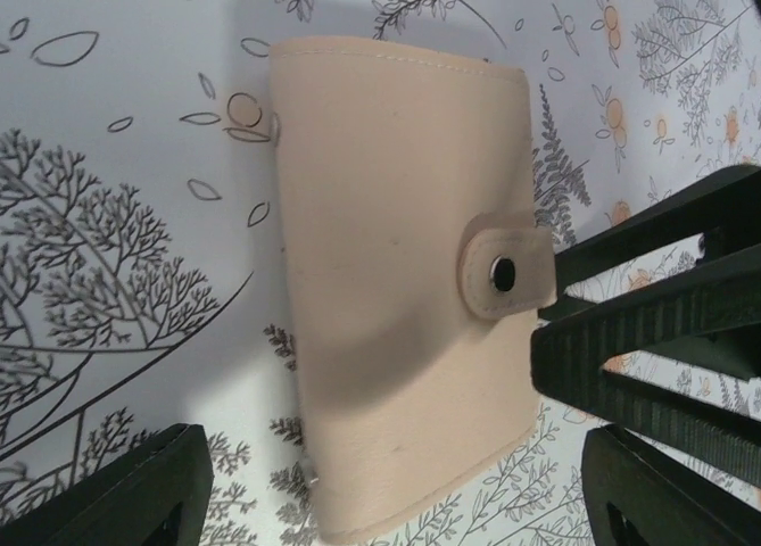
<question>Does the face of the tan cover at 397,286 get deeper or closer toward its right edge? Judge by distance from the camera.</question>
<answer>deeper</answer>
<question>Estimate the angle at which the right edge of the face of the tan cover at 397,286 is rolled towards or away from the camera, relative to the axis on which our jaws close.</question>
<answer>away from the camera by 31°</answer>
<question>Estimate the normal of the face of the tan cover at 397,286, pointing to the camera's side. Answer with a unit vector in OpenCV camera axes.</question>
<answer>[0.48, 0.07, -0.87]</answer>
